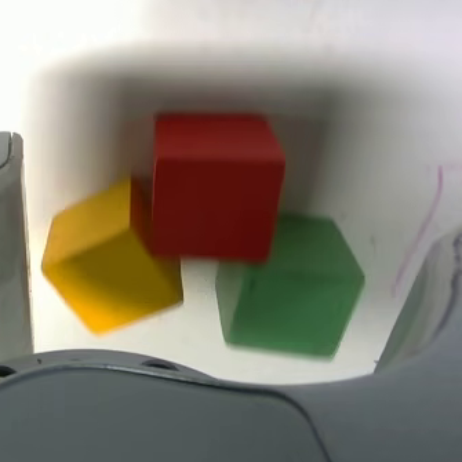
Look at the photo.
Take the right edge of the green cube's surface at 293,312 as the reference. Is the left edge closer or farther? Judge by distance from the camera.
closer
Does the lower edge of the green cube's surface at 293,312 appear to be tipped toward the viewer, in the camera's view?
nope
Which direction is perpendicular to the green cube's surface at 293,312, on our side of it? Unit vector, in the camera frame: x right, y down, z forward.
(0.10, 0.52, -0.85)
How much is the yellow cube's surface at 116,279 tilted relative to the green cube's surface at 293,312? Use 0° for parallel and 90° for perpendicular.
4°
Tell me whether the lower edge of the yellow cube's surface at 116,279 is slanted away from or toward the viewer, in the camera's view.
away
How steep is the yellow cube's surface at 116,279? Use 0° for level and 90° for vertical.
2°
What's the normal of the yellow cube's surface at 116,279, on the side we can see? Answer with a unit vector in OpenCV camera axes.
(0.15, 0.55, -0.82)
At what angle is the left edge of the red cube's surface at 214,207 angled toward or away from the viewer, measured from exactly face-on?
7° toward
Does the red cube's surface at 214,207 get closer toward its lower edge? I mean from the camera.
nope
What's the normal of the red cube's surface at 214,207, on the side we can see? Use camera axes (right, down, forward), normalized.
(0.13, 0.55, -0.83)
